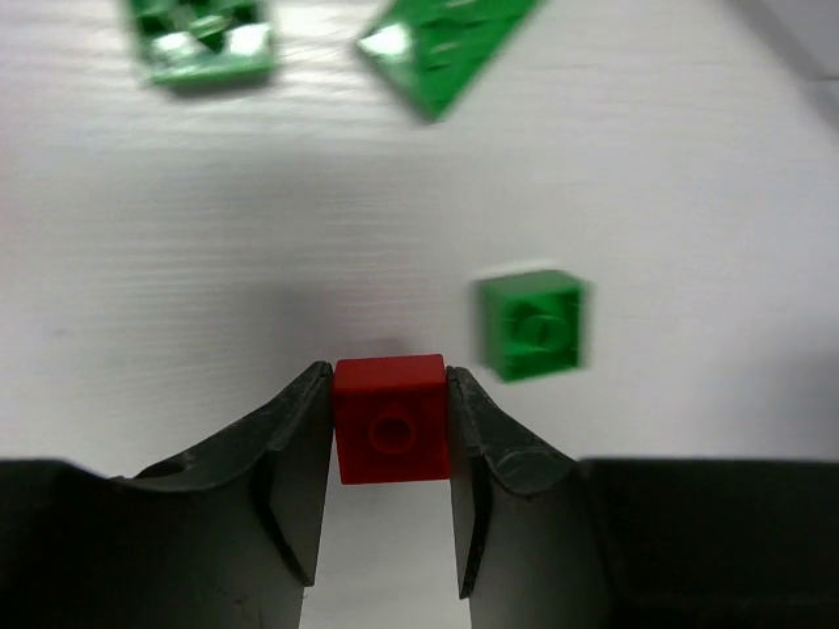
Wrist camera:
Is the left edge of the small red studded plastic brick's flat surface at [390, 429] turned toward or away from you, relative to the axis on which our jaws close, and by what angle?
Toward me by 2°.

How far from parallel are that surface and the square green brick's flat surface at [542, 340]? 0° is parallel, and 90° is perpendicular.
13°.

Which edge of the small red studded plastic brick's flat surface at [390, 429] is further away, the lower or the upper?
The lower edge.

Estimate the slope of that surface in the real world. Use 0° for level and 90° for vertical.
13°.

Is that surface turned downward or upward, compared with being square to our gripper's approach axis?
Upward.

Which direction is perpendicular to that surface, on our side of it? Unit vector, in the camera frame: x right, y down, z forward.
[0.05, 0.37, -0.93]

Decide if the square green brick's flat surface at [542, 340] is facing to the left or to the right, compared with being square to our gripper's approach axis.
To the right.

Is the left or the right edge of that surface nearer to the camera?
The left edge.

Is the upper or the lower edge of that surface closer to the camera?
The upper edge.

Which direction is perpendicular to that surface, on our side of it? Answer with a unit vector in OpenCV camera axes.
[0.24, 0.27, -0.93]

